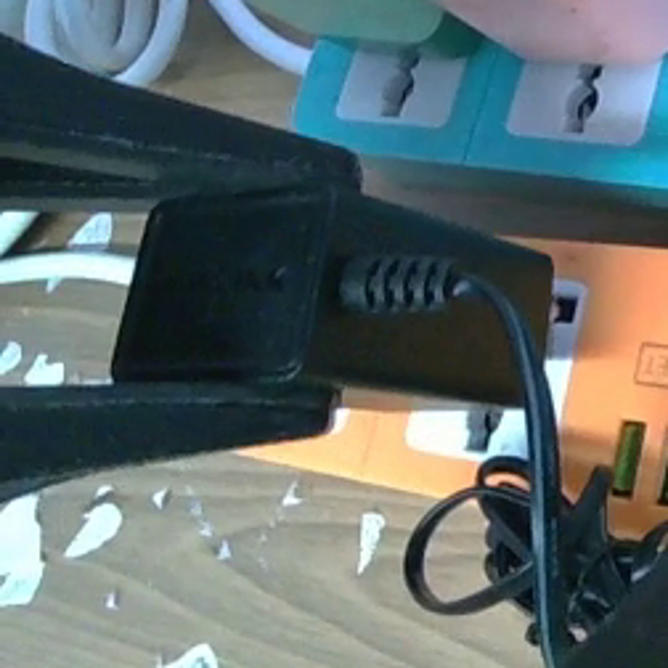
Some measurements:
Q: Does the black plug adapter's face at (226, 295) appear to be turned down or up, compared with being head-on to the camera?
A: Up
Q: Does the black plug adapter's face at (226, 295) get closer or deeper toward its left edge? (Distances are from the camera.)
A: Deeper
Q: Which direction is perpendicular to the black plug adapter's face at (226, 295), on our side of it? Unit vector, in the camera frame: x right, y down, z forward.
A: (-0.67, -0.16, -0.72)
